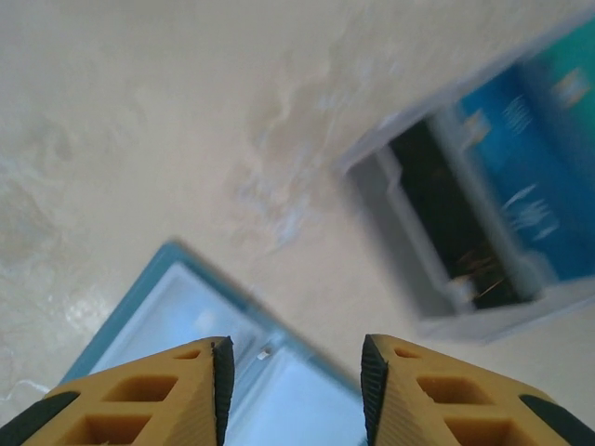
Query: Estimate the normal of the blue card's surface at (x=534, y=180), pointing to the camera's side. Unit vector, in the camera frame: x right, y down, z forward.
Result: (-0.62, 0.21, -0.75)
